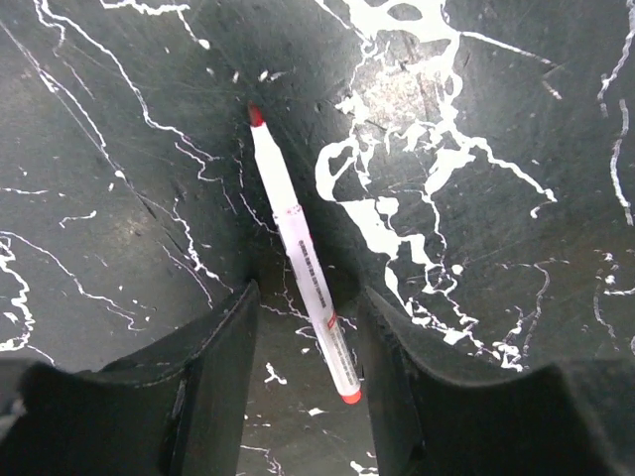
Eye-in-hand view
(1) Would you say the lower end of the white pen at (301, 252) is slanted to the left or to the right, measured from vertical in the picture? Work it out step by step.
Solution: Ends: lower (354, 403); upper (249, 103)
Result: right
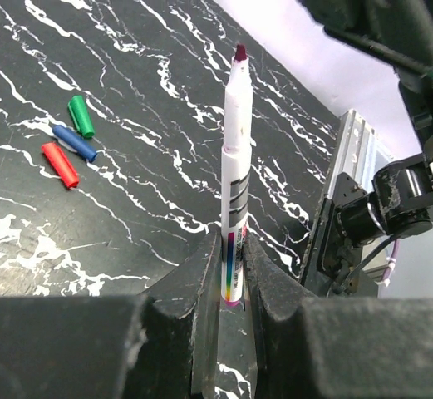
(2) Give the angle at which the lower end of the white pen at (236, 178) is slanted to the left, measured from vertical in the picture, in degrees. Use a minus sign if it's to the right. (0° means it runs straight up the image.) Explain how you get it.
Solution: Ends: lower (231, 305); upper (240, 45)
Result: 2
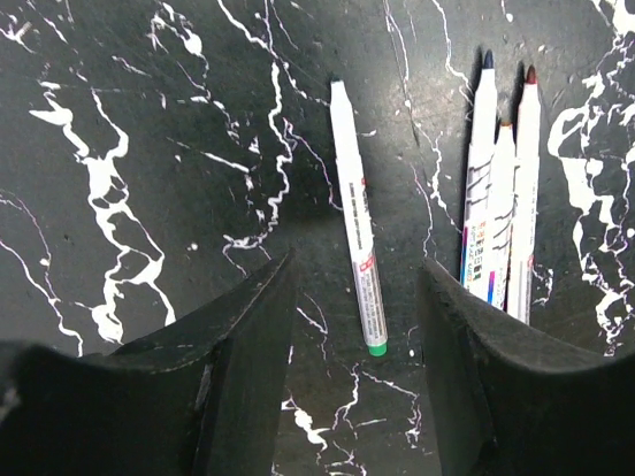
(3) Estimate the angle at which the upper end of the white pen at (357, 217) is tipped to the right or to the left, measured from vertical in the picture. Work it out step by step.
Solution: Ends: upper (336, 81); lower (377, 356)
Result: 9 deg left
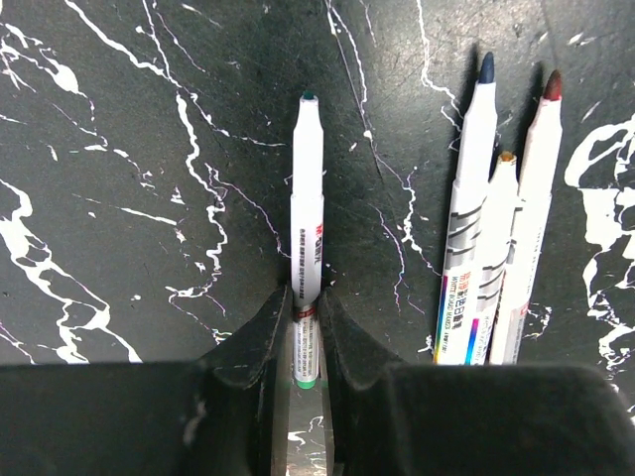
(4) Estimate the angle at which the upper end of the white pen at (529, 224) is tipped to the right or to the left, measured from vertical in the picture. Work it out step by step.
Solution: Ends: upper (557, 70); lower (502, 366)
Result: 10 deg right
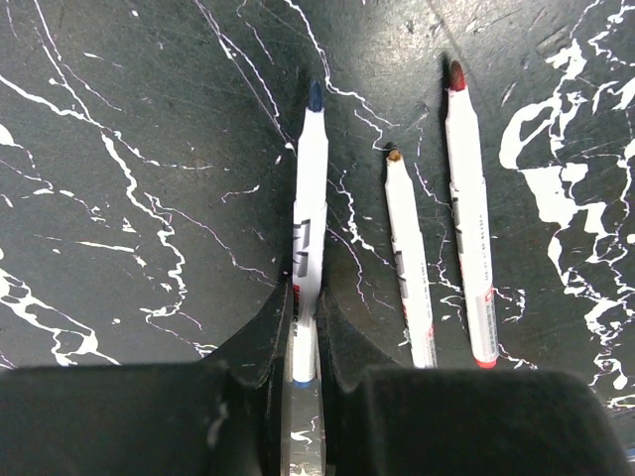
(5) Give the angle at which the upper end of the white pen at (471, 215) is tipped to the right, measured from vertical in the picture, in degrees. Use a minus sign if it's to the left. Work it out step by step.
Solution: Ends: upper (455, 61); lower (485, 367)
Result: -6
